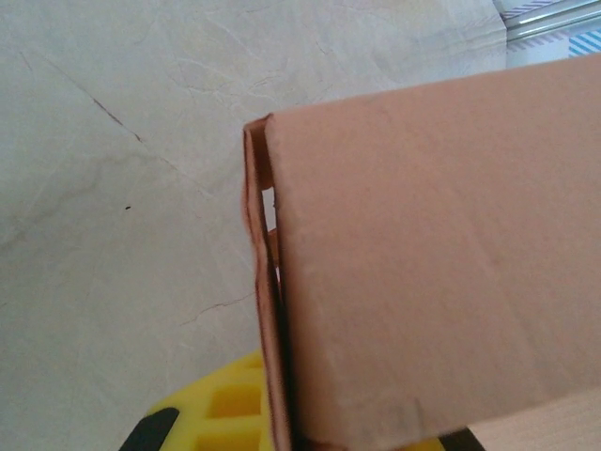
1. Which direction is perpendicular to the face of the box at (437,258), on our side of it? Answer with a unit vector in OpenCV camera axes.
[0.05, -0.36, -0.93]
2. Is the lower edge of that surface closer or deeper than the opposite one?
closer
